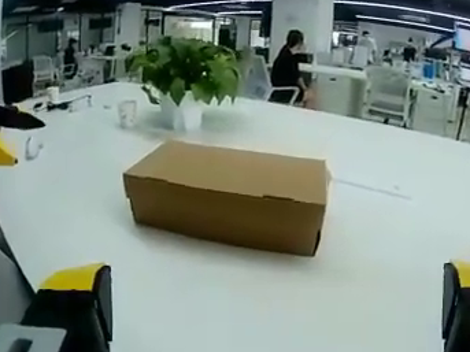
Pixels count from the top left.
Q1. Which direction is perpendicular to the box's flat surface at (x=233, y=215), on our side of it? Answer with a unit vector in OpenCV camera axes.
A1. (-0.28, 0.46, -0.84)

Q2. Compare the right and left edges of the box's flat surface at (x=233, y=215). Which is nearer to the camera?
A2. right

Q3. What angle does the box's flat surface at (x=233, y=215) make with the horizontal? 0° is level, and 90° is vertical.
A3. 88 degrees

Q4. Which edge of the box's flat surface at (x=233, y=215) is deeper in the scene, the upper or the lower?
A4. lower

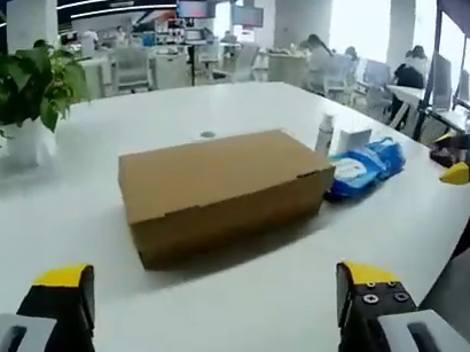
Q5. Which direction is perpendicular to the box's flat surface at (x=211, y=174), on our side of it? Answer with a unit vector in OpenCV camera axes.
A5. (0.05, -0.82, -0.57)

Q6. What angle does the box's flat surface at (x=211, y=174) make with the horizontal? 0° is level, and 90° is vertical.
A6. 2 degrees

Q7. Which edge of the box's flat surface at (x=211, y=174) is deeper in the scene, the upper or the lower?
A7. upper

